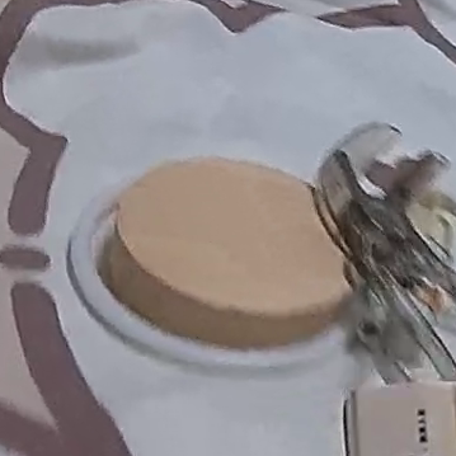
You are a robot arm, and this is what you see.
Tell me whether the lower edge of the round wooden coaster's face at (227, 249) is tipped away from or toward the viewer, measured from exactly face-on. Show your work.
Normal (right, down, forward): x=0.17, y=-0.78, z=-0.61
Result: toward
